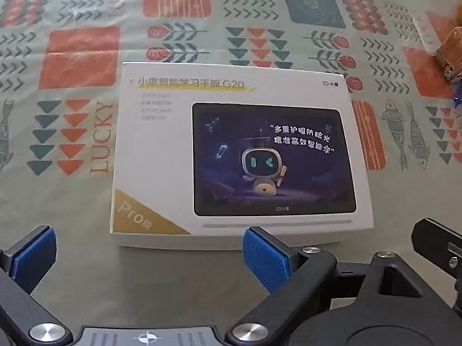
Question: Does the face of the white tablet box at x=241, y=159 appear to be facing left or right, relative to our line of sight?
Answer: right

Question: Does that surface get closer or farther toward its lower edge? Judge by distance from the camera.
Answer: closer

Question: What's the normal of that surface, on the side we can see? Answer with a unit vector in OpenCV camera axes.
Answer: [0.19, -0.31, -0.93]

